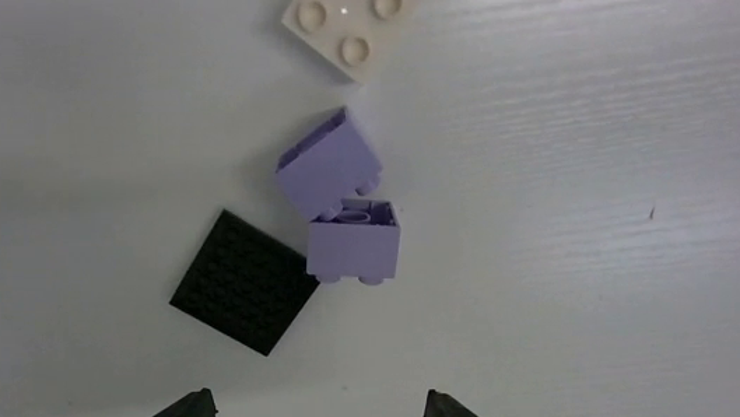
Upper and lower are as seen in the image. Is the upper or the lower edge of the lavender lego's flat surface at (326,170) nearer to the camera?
Upper.
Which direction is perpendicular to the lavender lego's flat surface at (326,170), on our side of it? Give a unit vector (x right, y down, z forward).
x=0.03, y=0.25, z=-0.97
